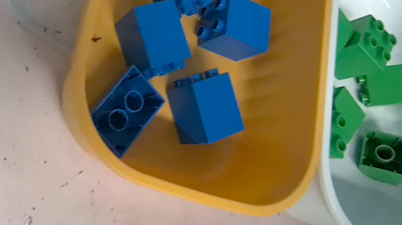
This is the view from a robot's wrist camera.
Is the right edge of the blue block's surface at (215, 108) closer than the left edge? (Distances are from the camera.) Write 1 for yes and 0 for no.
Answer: 0
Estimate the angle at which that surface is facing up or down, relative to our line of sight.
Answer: up by 8°
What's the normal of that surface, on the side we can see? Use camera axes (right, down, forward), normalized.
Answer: (0.58, -0.09, -0.81)
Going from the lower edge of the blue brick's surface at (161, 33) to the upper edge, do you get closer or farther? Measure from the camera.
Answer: farther
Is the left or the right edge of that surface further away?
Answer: the right edge
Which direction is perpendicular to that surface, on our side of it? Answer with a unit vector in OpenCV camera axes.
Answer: (0.55, -0.10, -0.83)
